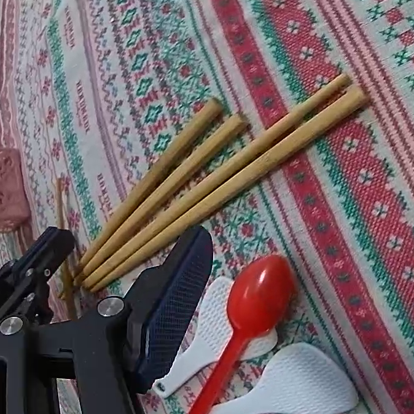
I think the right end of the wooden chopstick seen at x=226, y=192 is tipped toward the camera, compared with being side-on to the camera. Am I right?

yes

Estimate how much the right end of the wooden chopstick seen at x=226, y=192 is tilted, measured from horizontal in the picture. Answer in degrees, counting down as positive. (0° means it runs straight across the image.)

-36

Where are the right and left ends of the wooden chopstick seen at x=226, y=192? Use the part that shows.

x=364, y=92 and x=91, y=291

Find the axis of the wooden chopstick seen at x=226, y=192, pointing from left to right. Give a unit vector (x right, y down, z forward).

x=0.64, y=-0.46, z=-0.61

